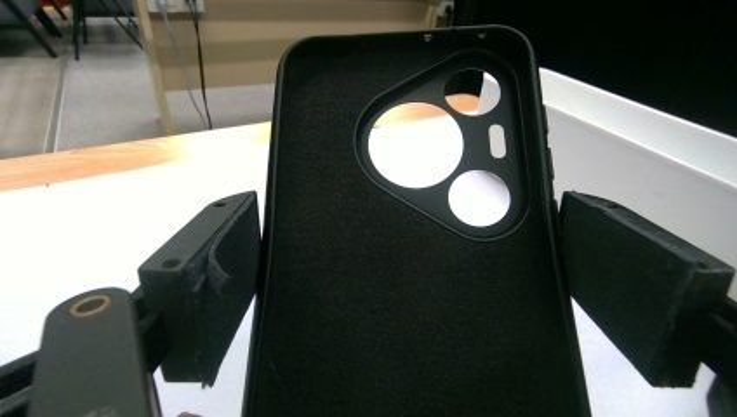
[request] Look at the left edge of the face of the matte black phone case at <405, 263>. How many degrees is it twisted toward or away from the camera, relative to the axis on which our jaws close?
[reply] away by 4°
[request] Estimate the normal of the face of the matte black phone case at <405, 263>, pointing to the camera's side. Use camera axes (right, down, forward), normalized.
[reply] x=-0.07, y=-0.26, z=-0.96
